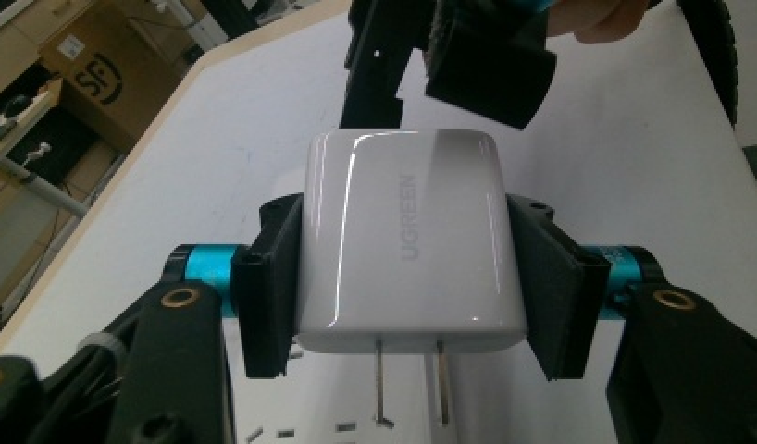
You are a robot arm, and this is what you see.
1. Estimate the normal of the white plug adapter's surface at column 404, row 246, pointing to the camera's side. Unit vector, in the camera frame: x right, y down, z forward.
[0.05, -0.47, -0.88]
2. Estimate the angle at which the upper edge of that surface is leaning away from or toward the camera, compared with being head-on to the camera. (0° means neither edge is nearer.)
Away from the camera by 25°.
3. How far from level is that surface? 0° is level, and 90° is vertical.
30°.
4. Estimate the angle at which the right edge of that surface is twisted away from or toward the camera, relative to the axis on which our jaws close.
Away from the camera by 1°.
